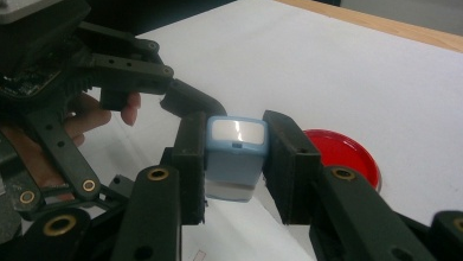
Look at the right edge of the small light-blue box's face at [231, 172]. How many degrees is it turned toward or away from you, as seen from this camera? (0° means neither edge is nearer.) 5° away
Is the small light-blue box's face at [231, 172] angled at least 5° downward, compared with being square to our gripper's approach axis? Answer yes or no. Yes
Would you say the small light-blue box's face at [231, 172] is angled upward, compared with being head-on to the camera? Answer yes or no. No
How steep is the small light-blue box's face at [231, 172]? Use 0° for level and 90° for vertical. 90°
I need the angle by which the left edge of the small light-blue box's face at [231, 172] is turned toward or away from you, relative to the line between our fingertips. 0°
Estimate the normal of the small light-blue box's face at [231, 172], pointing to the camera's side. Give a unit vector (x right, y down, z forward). [0.05, 0.70, -0.72]
